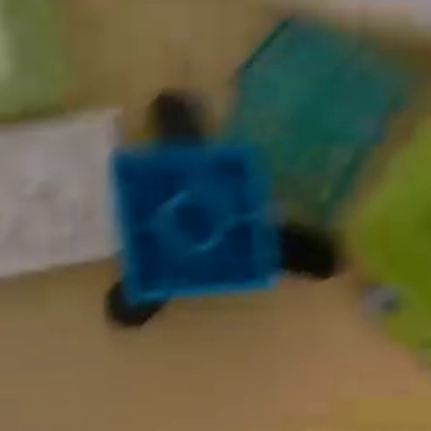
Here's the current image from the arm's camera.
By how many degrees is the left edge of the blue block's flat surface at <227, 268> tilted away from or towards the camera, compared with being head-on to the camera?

Away from the camera by 4°.

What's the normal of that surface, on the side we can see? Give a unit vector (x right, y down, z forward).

[-0.08, -0.13, -0.99]

